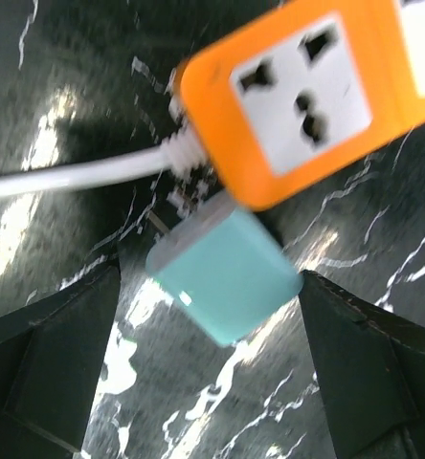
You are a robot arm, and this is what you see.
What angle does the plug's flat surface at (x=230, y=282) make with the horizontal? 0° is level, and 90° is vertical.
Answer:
4°
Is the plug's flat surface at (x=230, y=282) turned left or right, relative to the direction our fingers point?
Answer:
right
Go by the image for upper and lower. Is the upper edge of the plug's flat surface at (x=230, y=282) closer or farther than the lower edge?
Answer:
closer
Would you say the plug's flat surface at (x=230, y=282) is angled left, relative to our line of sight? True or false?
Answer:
false
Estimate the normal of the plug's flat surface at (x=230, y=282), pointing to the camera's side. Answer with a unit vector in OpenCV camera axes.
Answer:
(0.13, 0.30, -0.94)
